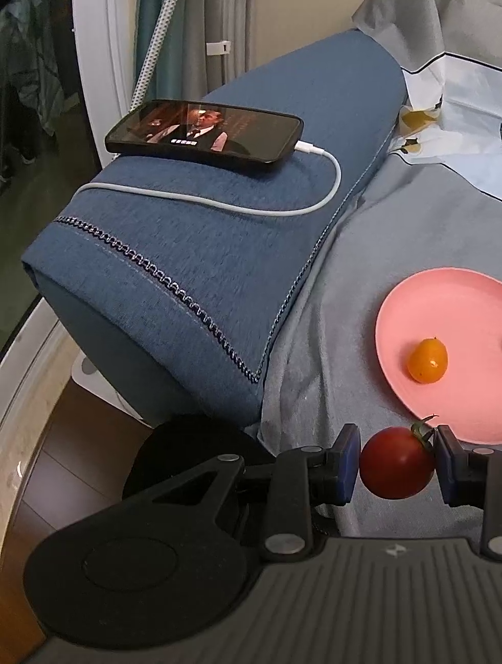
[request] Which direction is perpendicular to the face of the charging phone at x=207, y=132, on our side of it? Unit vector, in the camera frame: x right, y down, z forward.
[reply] (-0.04, -0.48, -0.88)
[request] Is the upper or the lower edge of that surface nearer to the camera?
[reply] lower
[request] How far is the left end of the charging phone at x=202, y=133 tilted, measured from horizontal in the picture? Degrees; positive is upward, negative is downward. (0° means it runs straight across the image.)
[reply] 7
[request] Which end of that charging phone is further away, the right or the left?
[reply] left
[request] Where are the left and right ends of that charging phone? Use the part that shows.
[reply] x=107, y=125 and x=297, y=149
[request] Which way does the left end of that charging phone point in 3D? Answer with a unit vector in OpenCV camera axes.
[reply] (-0.96, -0.23, 0.17)
